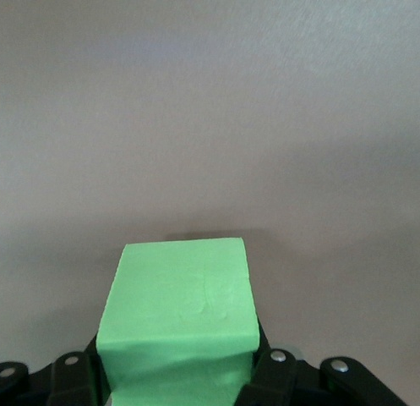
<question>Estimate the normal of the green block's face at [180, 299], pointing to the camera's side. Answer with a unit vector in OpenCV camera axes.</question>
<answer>[-0.03, -0.89, -0.45]</answer>
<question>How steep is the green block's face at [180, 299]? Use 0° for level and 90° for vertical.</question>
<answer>76°</answer>
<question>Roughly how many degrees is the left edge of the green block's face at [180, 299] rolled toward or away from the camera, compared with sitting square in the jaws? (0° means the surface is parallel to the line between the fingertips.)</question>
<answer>2° away from the camera</answer>
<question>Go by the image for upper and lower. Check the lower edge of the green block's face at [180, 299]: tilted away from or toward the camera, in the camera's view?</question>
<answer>toward the camera</answer>
